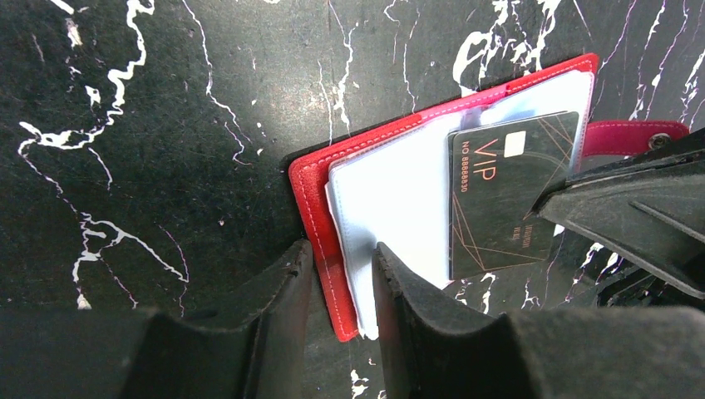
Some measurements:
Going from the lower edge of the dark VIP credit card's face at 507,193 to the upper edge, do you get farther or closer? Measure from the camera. Closer
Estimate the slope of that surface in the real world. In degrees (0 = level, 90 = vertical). 18°
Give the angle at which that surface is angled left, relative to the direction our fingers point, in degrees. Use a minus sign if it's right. -9
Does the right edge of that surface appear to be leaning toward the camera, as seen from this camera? No
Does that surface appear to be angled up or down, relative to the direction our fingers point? Up
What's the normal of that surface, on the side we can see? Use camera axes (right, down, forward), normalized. (0.16, 0.49, -0.86)
